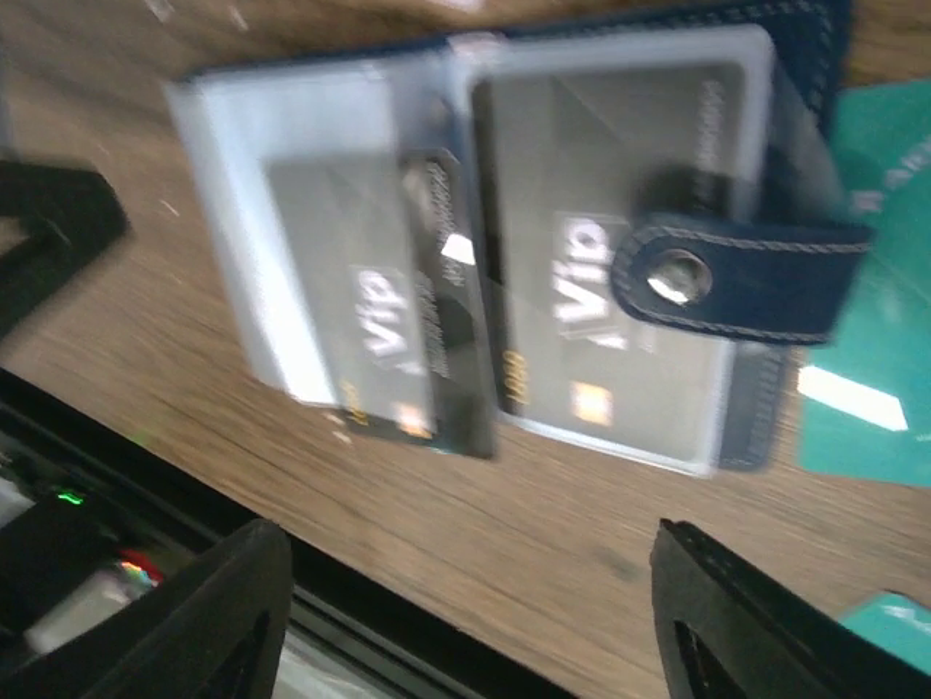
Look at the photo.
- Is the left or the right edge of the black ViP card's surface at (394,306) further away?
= Left
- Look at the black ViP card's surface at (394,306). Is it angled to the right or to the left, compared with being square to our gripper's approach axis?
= Left
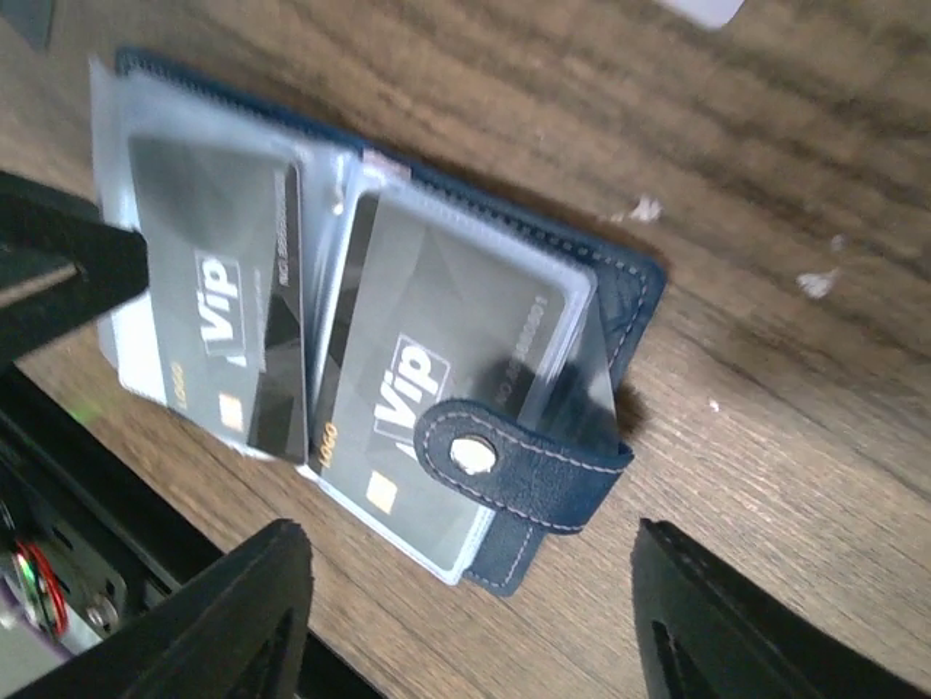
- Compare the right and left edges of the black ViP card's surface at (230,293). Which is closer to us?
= Right
